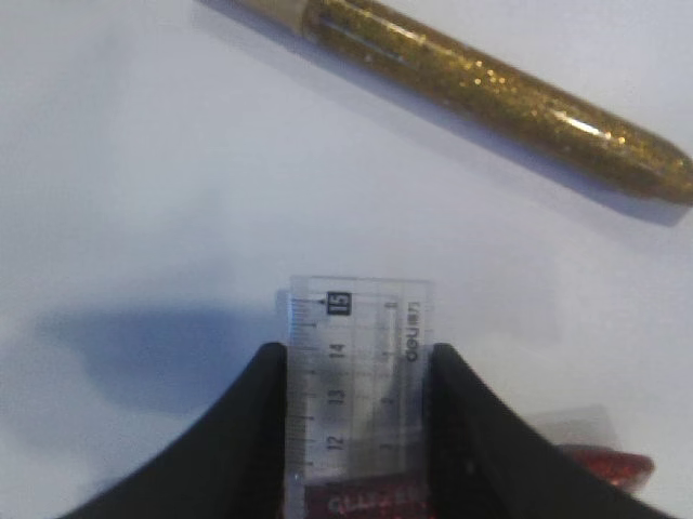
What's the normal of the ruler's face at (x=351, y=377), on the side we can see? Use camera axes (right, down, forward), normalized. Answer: [-0.04, 0.16, -0.99]
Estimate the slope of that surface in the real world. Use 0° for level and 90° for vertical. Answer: 8°
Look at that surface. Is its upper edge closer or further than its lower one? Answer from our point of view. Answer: closer
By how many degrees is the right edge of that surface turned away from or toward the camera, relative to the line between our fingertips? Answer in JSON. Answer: {"direction": "toward", "degrees": 2}
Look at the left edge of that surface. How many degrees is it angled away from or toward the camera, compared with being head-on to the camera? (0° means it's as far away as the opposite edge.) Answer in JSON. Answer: {"direction": "away", "degrees": 2}
